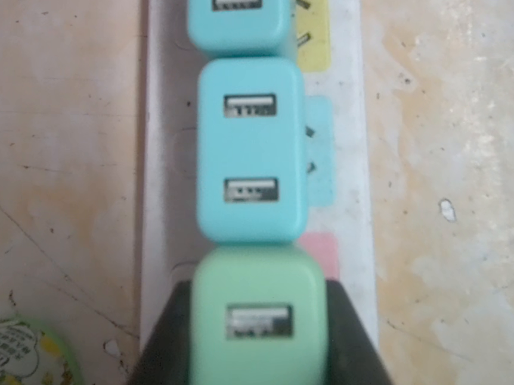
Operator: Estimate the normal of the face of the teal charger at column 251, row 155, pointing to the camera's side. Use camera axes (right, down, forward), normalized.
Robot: [-0.05, -0.07, -1.00]
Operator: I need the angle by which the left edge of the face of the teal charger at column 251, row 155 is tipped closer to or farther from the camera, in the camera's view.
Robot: Farther from the camera by 4 degrees
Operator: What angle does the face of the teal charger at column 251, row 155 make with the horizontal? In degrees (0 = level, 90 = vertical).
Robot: 11 degrees
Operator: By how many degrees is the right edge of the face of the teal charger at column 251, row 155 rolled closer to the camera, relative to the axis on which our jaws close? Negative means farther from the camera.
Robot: 3
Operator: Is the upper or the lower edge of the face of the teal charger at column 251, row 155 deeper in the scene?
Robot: The upper edge
